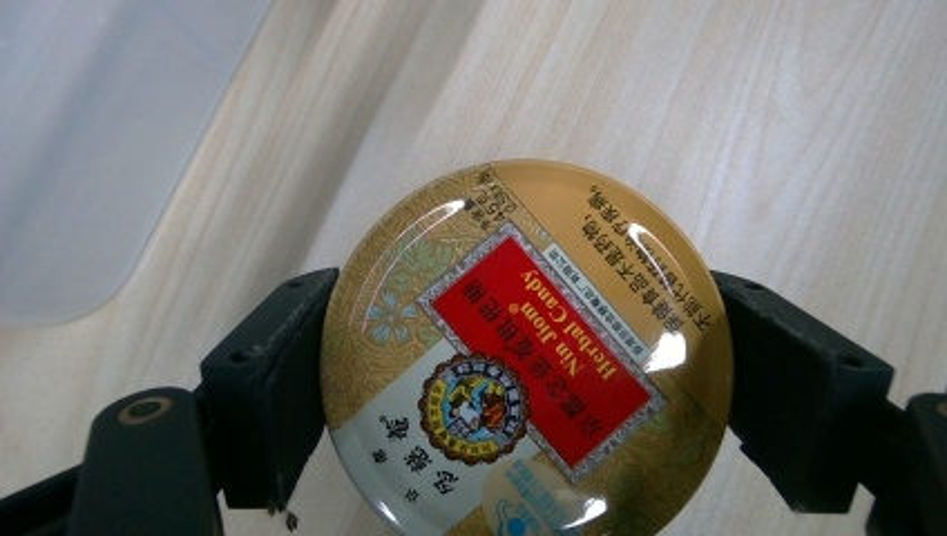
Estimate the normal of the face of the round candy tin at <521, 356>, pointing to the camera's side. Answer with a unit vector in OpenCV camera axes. x=-0.02, y=-0.05, z=-1.00
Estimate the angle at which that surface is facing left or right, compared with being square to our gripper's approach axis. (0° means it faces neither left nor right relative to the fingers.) 1 degree left
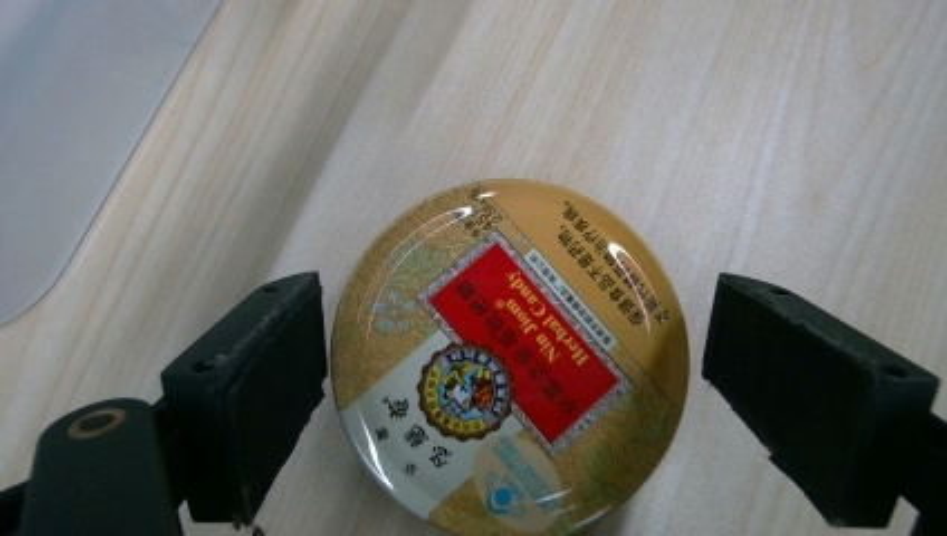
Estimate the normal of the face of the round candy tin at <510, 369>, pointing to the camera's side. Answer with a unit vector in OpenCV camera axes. x=0.03, y=-0.15, z=-0.99
